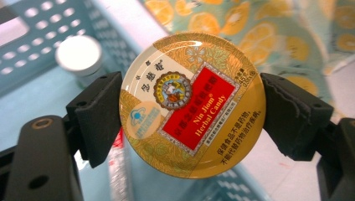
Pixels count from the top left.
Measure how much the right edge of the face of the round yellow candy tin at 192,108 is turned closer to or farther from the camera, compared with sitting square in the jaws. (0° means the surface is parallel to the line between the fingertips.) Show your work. Normal (right, down, forward): [-0.01, 0.03, -1.00]
Line between the fingertips: [1.00, 0.00, 0.00]
Result: 0 degrees
